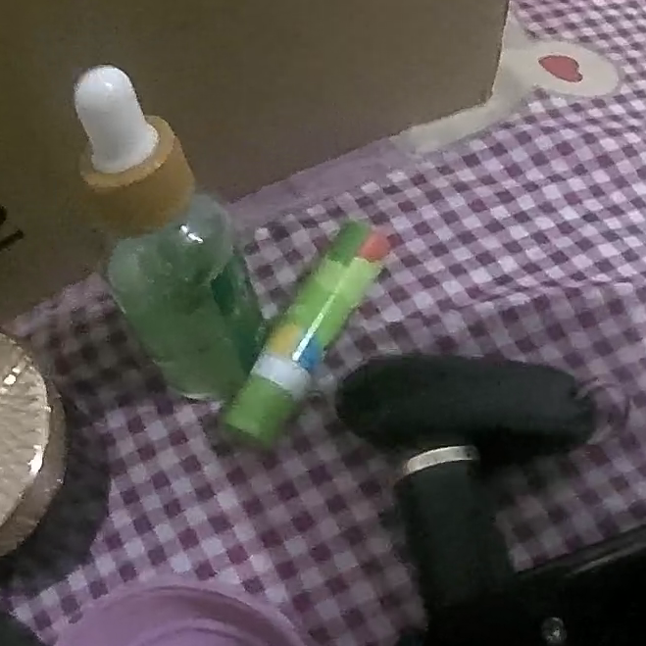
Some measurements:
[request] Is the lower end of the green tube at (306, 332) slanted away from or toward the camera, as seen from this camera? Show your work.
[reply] Ends: lower (242, 438); upper (374, 230)
Axis, upper to lower (right, down, forward): x=-0.49, y=0.78, z=-0.38
Result: toward
